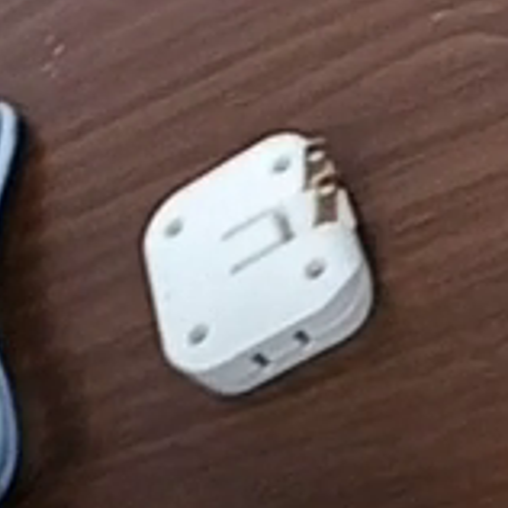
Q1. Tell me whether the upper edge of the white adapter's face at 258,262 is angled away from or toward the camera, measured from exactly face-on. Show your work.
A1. Normal (right, down, forward): x=-0.51, y=-0.49, z=-0.71
Result: Away

